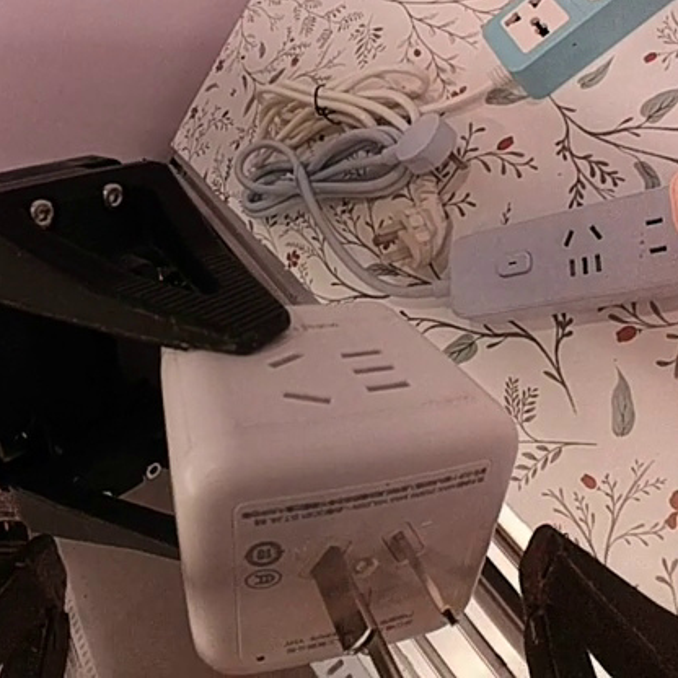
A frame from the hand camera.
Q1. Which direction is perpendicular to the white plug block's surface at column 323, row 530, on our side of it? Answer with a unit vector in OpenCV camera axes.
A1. (0.30, 0.37, -0.88)

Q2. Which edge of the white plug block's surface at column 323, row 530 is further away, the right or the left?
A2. right

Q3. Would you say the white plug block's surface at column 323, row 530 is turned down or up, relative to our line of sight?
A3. down

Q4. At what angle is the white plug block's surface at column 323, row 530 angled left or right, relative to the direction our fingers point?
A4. right by 12 deg

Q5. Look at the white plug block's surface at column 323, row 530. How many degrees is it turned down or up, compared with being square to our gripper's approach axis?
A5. up by 8 deg

